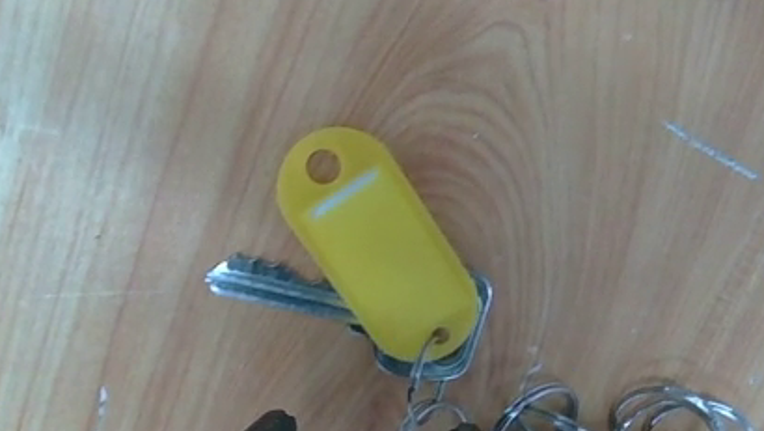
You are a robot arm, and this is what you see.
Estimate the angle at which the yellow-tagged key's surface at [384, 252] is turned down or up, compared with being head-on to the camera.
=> down by 15°
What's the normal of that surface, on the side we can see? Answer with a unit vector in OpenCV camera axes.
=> [0.10, 0.21, -0.97]
